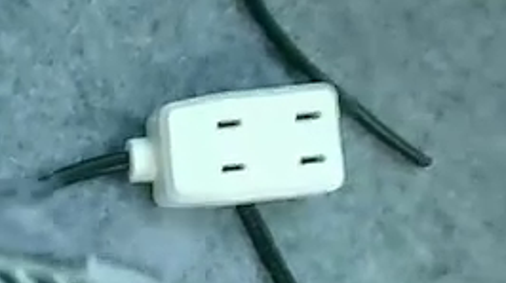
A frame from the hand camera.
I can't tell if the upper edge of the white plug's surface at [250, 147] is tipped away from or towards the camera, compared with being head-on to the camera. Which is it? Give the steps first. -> Normal (right, down, forward): [0.36, -0.17, -0.92]
Result: Away from the camera
